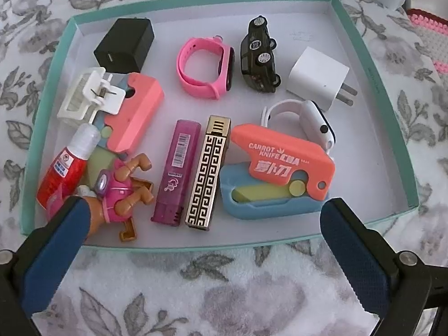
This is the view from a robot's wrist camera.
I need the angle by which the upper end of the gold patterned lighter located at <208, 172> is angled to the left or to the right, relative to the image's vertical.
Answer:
To the right by 14 degrees
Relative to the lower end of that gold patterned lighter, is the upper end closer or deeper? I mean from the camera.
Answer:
Deeper
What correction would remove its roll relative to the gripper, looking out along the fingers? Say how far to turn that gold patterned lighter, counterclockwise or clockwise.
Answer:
Turn it counterclockwise by 18 degrees
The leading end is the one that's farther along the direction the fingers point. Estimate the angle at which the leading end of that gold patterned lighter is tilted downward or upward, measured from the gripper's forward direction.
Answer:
Upward by 49 degrees
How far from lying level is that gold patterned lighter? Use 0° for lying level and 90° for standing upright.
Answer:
1 degree
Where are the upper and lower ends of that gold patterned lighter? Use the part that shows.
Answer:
<222, 116> and <193, 228>
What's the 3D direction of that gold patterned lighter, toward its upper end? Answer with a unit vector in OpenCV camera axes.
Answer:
(0.22, -0.93, 0.28)
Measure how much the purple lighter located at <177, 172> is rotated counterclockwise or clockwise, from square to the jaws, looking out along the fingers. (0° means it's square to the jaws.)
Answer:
Clockwise by 15 degrees
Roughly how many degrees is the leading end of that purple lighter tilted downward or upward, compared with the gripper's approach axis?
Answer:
Upward by 48 degrees
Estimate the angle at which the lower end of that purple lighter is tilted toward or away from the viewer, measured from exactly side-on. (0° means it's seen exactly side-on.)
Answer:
Toward the viewer by 15 degrees
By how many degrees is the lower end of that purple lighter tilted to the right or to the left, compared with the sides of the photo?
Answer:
To the left by 14 degrees
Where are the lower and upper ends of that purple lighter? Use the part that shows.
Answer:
<164, 224> and <190, 120>
